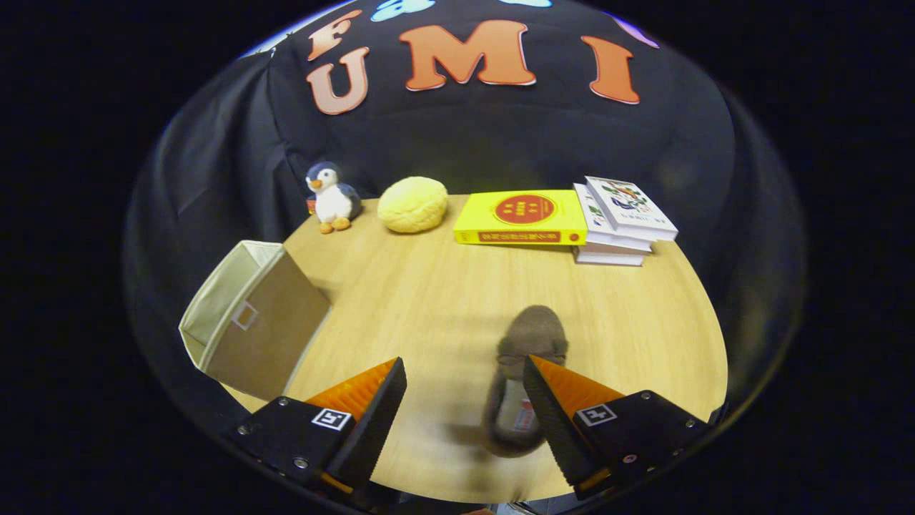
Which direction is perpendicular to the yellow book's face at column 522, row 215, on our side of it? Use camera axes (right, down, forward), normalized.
[-0.27, -0.70, -0.66]
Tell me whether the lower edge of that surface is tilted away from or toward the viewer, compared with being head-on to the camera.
toward the viewer
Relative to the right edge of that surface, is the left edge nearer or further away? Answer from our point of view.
further away
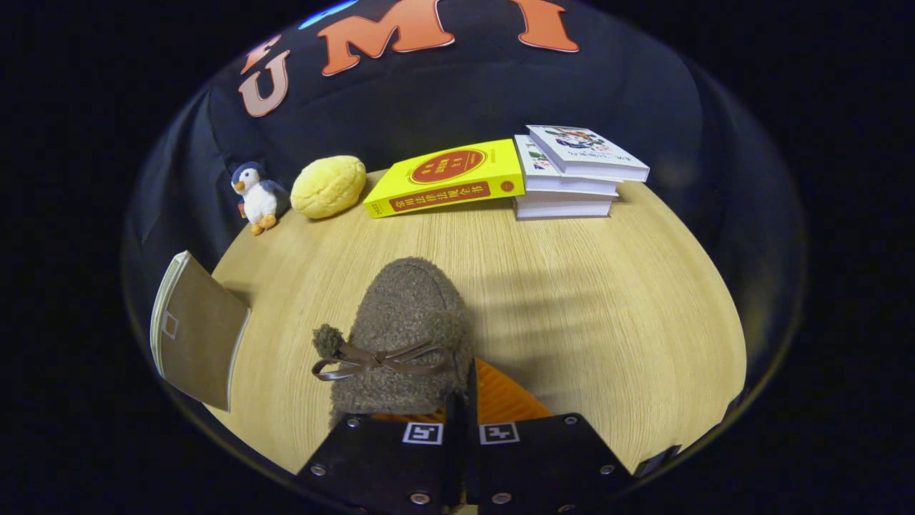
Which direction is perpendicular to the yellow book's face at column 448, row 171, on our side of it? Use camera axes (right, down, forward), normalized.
[-0.30, -0.62, -0.73]
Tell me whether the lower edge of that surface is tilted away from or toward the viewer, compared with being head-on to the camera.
toward the viewer
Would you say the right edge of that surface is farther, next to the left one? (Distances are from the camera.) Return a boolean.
false
